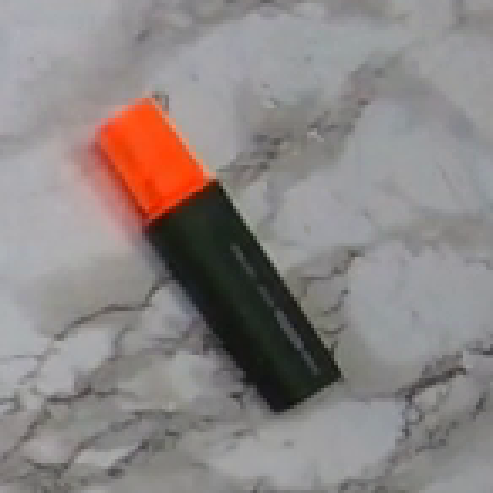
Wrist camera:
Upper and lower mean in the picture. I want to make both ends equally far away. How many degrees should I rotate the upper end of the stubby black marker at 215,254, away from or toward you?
turn it 3 deg toward me
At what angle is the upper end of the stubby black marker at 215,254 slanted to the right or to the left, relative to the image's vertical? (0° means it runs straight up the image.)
34 deg left
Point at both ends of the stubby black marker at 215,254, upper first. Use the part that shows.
121,113 and 309,396
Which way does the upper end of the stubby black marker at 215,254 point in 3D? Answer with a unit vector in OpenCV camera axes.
x=-0.55, y=-0.83, z=0.04
